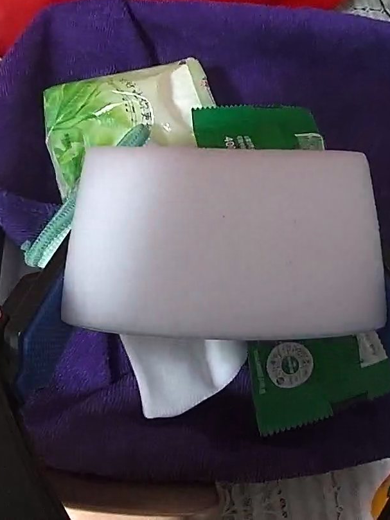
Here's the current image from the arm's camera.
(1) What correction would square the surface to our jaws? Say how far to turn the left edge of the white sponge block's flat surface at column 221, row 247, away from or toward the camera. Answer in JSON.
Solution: {"turn": "away", "degrees": 1}
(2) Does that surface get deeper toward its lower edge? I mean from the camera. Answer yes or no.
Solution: No
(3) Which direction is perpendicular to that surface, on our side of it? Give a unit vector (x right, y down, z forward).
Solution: x=-0.03, y=-0.20, z=-0.98
